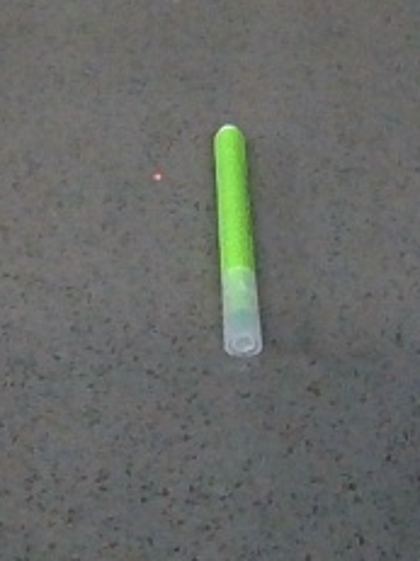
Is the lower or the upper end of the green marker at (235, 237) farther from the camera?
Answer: upper
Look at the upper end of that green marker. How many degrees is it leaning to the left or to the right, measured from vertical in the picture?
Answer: 4° left
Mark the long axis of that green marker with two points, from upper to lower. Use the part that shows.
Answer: (228, 125) and (243, 356)
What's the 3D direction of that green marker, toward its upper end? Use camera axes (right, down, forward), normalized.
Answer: (-0.02, -0.77, 0.63)
